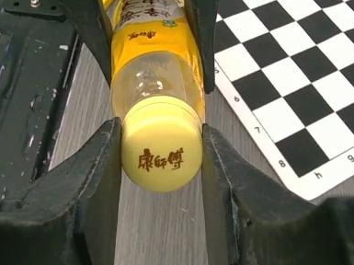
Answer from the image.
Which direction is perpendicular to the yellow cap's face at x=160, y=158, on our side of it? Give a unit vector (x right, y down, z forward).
x=0.12, y=0.49, z=-0.86

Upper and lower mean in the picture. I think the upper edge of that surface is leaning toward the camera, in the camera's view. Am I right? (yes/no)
Yes.

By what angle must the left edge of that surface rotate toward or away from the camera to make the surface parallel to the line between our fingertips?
Turn it 6 degrees away from the camera.

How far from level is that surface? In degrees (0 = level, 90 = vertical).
56 degrees.

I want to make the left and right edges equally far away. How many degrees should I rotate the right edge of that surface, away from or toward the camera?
Turn it 6 degrees toward the camera.

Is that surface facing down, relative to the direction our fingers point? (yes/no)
No.

